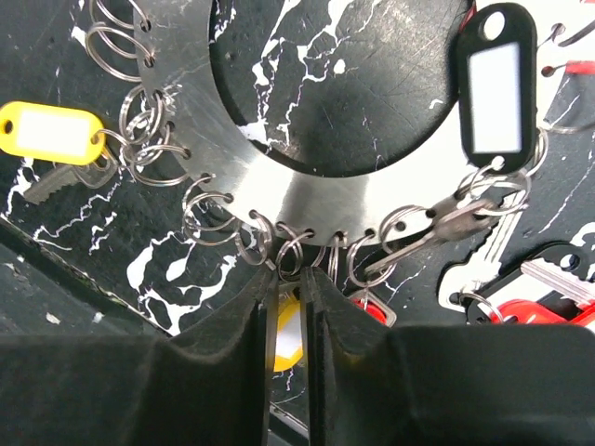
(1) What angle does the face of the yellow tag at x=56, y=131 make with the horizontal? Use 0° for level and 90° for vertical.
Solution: 9 degrees
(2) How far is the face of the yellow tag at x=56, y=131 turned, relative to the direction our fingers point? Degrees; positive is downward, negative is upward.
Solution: -37
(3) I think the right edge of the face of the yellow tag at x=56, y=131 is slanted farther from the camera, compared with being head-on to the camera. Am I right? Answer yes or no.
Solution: No
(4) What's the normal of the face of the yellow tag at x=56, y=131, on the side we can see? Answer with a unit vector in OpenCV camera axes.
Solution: [-0.08, 0.21, -0.97]
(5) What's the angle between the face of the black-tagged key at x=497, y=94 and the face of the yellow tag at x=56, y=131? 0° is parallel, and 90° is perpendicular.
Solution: 40 degrees
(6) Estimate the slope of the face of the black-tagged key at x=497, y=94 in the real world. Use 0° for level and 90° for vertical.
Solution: 33 degrees
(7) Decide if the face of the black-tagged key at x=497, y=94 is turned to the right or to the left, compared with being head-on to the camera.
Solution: Left
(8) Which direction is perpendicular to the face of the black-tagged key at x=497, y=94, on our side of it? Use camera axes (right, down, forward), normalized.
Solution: [-0.67, 0.33, -0.66]
